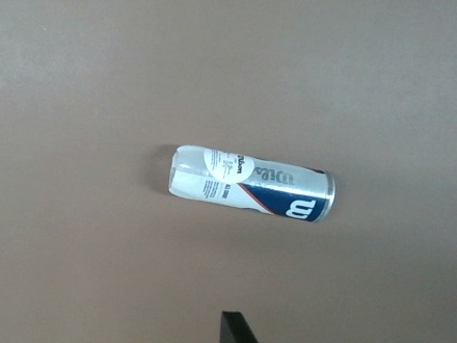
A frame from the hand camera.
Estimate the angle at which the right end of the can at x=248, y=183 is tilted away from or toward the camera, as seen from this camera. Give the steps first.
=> Ends: right x=333, y=201; left x=171, y=167
Axis, left to right (right, down, forward): [0.95, 0.21, 0.23]
Result: Away by 17°.
